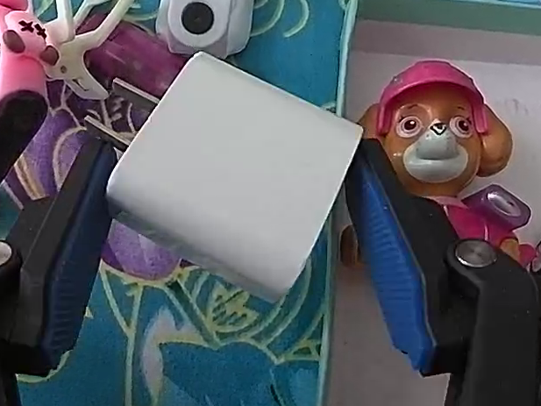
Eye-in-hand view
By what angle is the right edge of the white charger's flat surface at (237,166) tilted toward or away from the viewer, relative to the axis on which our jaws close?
1° away from the viewer

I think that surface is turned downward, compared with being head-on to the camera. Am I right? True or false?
false

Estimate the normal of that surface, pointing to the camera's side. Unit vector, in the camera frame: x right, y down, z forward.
[0.10, -0.31, -0.95]

